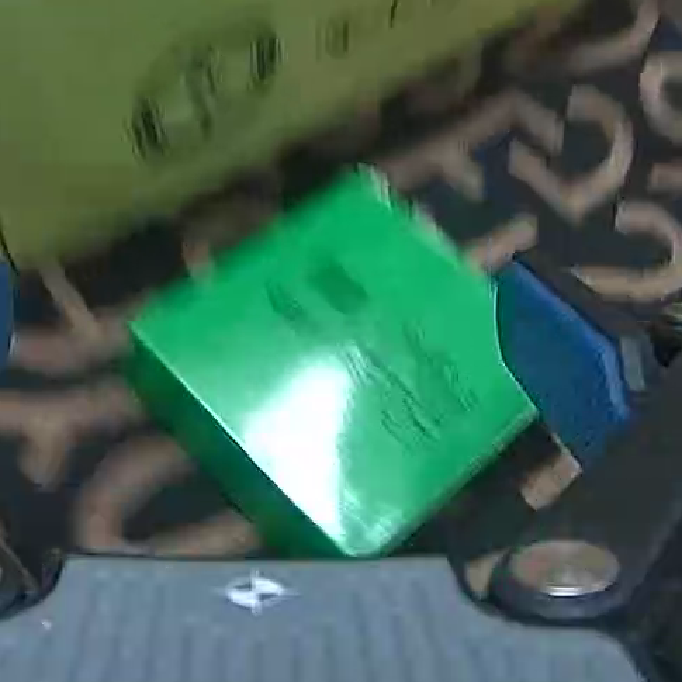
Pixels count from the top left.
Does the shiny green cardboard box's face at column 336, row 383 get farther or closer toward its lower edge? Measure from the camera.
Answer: closer
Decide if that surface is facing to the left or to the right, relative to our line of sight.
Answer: right
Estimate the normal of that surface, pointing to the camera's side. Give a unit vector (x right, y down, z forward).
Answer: [0.14, -0.50, -0.85]
